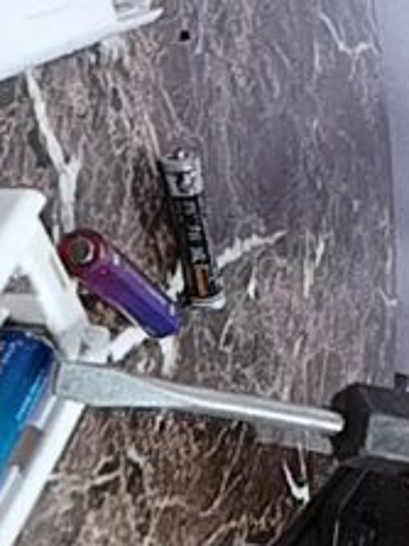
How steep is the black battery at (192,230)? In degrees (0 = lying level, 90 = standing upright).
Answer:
1°
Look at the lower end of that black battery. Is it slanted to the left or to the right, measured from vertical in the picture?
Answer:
right
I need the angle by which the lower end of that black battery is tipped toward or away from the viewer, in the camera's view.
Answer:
20° away
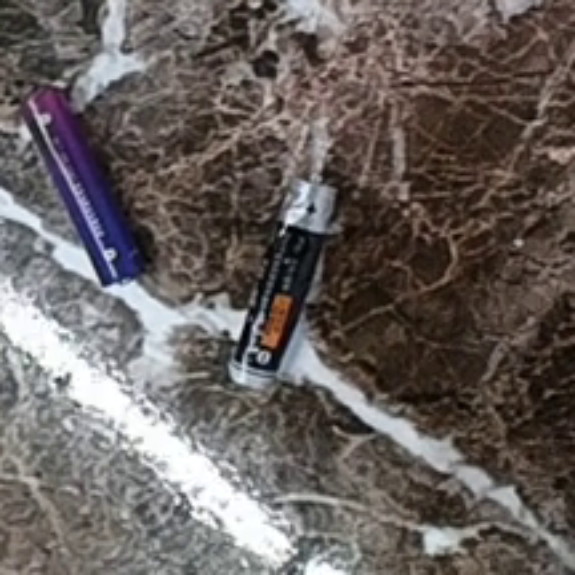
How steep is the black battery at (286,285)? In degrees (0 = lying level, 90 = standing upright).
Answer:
1°
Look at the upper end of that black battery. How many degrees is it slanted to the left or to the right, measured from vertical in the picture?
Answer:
19° right
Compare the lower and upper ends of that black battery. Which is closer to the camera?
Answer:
upper
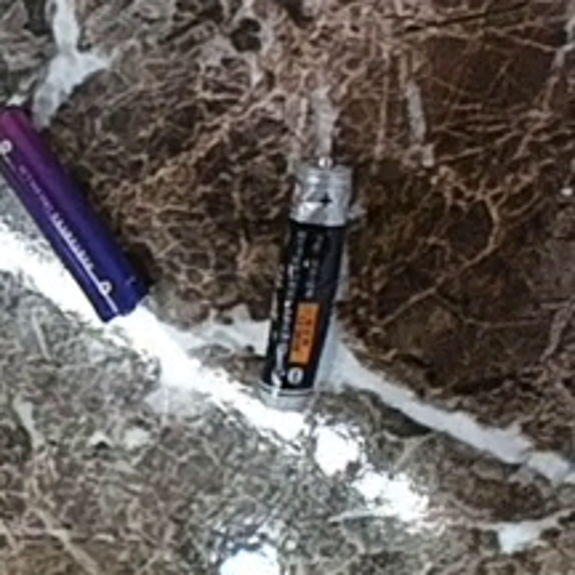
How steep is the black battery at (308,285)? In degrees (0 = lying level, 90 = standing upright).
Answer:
0°
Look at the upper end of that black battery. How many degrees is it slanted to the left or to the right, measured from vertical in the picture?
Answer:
11° right
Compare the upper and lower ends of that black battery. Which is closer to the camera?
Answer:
upper
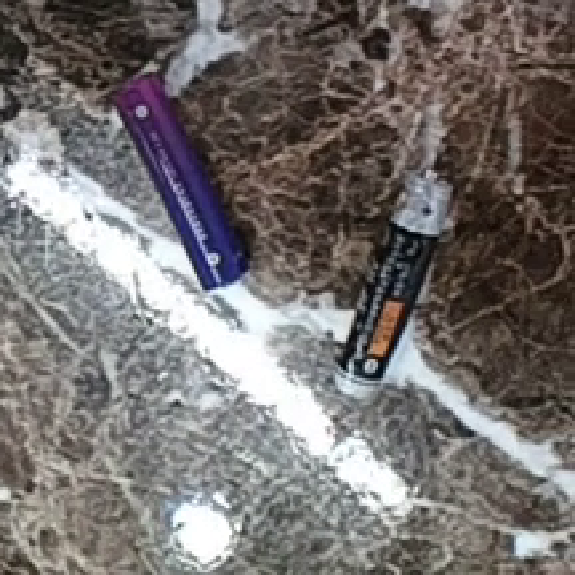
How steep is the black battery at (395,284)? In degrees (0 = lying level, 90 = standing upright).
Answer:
0°
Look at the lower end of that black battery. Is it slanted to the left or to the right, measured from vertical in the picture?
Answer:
left
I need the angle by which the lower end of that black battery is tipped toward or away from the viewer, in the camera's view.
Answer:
14° away
